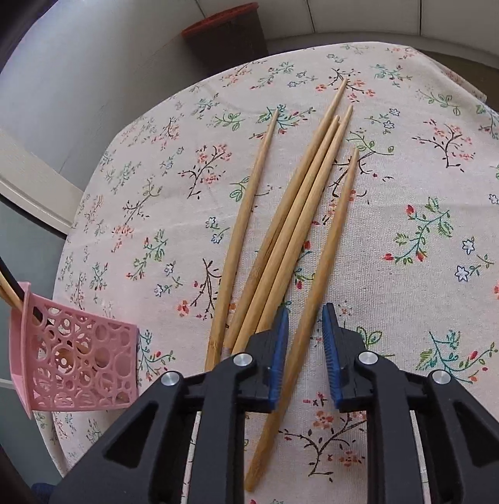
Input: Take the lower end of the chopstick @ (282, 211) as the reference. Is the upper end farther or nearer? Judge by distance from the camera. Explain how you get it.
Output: Ends: upper (348, 79); lower (226, 349)
Axis, lower to upper (right, down, forward): (0.40, -0.90, 0.16)
Result: Farther
